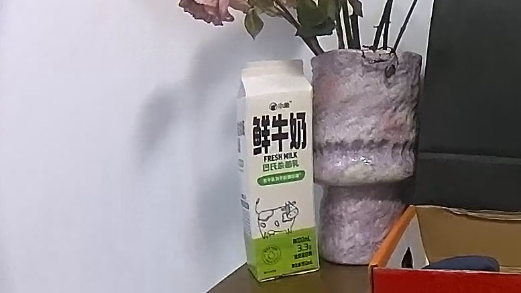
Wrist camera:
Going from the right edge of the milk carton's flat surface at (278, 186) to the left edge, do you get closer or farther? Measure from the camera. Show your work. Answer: Normal (right, down, forward): [0.17, 0.02, -0.98]
Result: Closer
